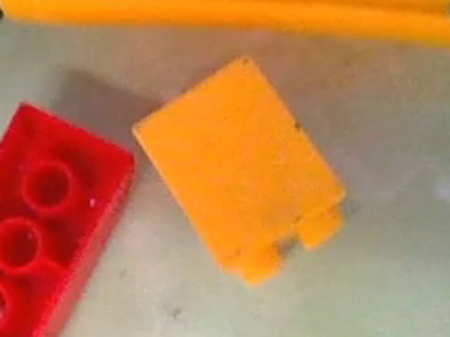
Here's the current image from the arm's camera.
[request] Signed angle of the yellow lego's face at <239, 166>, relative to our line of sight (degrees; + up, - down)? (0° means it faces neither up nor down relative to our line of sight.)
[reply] 10
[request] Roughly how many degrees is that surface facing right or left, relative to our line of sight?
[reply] 2 deg left.
